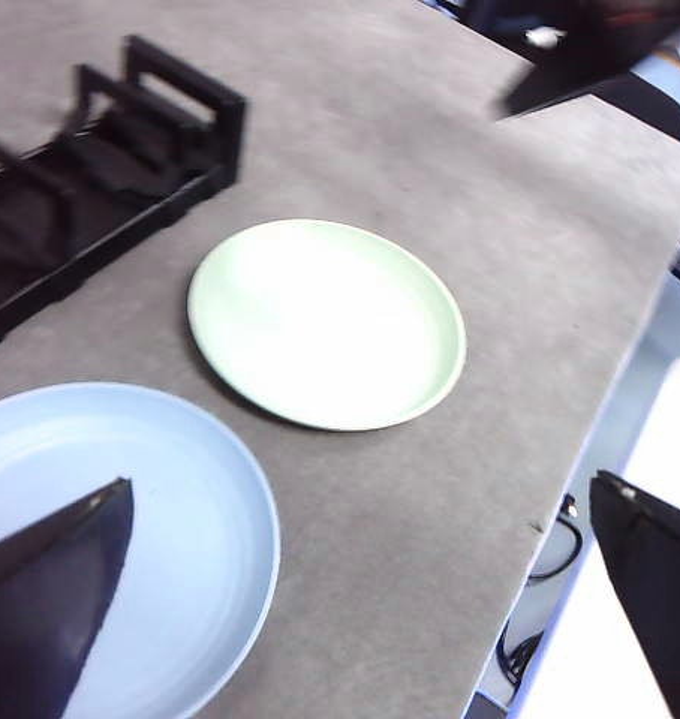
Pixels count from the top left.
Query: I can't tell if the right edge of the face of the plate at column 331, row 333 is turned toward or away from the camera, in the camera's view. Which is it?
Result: away from the camera
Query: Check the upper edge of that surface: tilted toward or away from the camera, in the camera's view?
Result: away from the camera
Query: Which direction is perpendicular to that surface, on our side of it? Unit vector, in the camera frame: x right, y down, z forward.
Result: x=0.22, y=-0.61, z=-0.76
